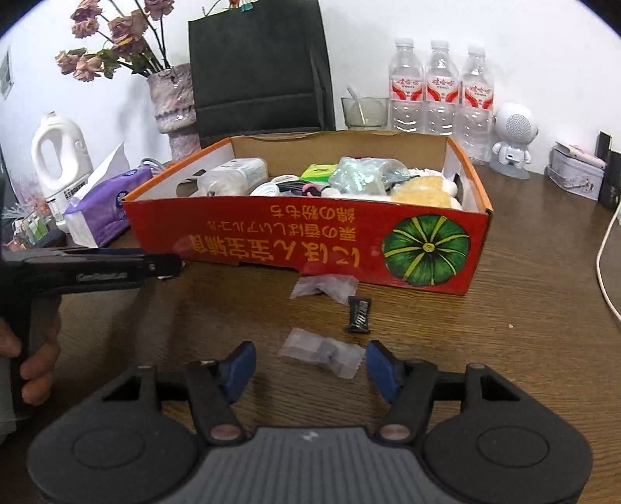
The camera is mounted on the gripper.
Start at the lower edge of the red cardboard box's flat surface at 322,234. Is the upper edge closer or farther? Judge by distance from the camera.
Closer.
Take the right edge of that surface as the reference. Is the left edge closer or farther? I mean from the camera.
Farther.
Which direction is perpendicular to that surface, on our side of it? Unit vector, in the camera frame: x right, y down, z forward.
[-0.30, 0.60, -0.74]
